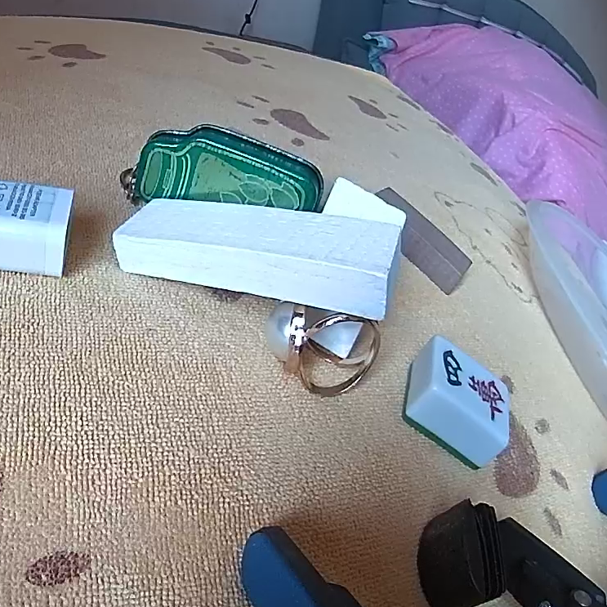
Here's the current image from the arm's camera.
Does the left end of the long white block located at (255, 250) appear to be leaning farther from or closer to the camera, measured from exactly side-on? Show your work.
Ends: left (113, 231); right (394, 279)
Axis, right to left (right, down, forward): x=-0.96, y=-0.19, z=0.22
Result: Farther.

